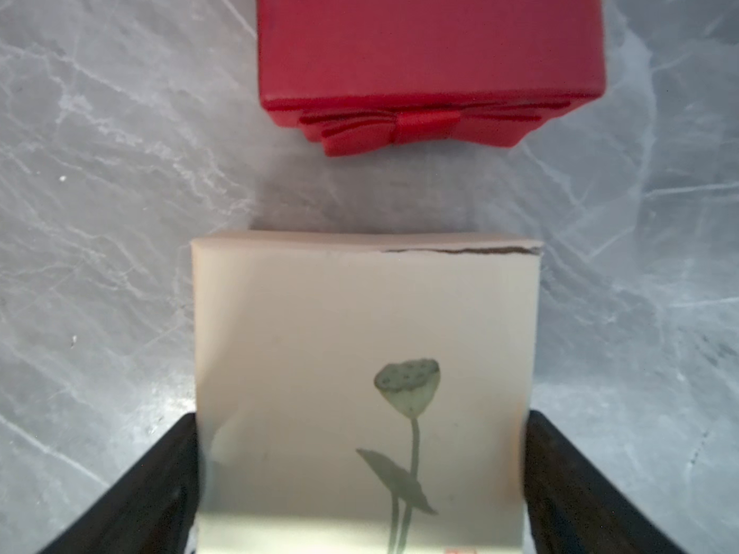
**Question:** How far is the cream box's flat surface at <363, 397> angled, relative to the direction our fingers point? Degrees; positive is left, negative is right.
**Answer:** 0

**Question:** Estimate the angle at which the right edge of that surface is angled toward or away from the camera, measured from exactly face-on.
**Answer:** 0 degrees

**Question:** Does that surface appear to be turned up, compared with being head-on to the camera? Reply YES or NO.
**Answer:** NO

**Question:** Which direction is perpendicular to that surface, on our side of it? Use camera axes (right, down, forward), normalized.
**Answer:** (0.02, 0.23, -0.97)

